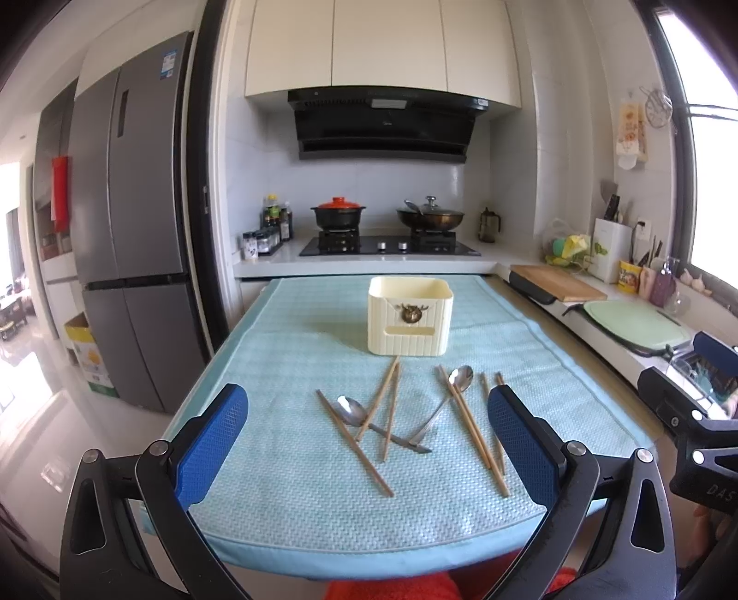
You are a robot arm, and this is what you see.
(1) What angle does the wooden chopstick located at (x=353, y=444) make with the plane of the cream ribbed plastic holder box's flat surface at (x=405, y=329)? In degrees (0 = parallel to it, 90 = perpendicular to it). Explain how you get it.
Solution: Ends: upper (x=317, y=389); lower (x=392, y=496)
Axis, lower to upper (right, down, forward): [-0.49, -0.32, 0.81]
Other normal: [-0.08, 0.39, -0.92]
Result: 56°
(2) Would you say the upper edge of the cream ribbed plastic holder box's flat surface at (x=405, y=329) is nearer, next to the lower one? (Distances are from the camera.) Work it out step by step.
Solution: Normal (right, down, forward): [-0.08, 0.39, -0.92]
Result: yes
